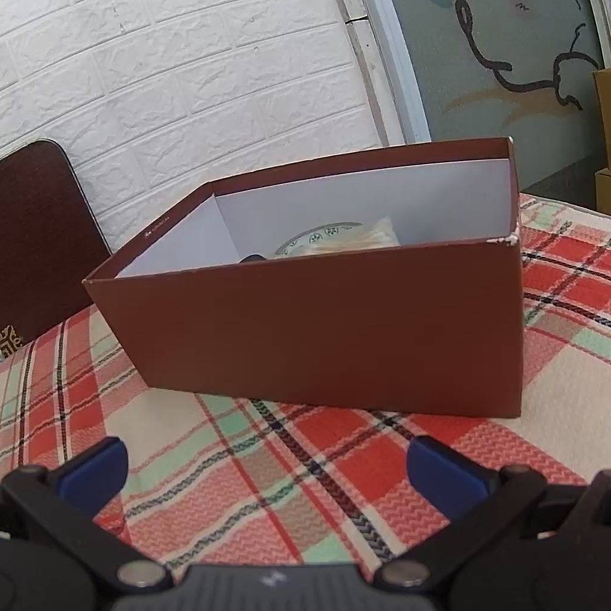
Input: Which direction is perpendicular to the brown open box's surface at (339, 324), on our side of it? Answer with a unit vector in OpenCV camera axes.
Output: [-0.35, 0.61, -0.71]
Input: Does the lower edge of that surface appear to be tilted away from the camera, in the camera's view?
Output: yep
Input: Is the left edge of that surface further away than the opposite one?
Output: yep
